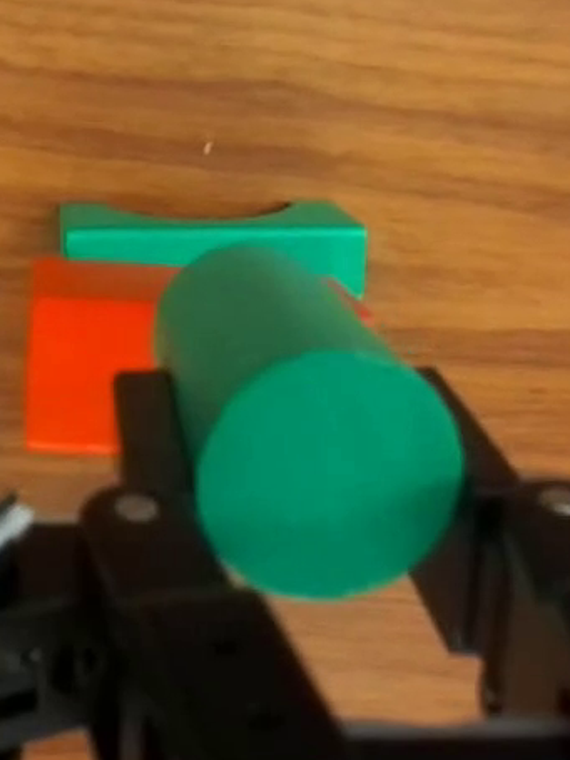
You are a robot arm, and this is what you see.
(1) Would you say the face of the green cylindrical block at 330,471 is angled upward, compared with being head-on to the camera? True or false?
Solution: False
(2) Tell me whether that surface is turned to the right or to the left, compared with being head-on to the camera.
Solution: Right
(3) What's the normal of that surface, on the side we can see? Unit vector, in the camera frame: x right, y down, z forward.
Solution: (0.17, 0.18, -0.97)
